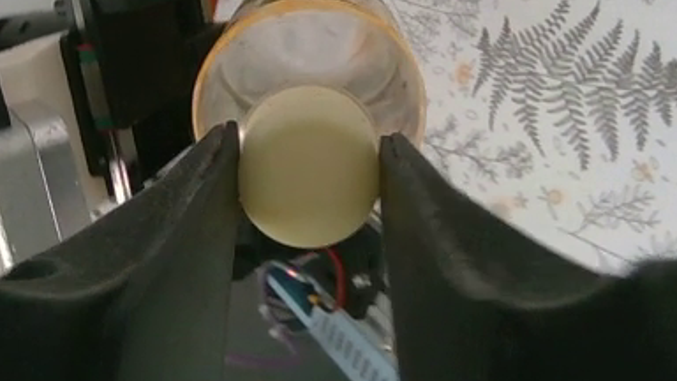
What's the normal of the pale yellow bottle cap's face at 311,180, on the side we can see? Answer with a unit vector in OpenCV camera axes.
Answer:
(0.06, 0.44, -0.90)
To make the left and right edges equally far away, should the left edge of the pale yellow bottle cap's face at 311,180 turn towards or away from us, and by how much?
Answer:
turn it away from us by 2 degrees
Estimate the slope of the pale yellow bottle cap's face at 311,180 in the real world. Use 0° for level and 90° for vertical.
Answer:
57 degrees
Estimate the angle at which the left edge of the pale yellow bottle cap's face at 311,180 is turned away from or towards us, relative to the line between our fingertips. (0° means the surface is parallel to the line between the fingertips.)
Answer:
towards us by 2 degrees
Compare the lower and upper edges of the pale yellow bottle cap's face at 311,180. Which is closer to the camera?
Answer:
the upper edge
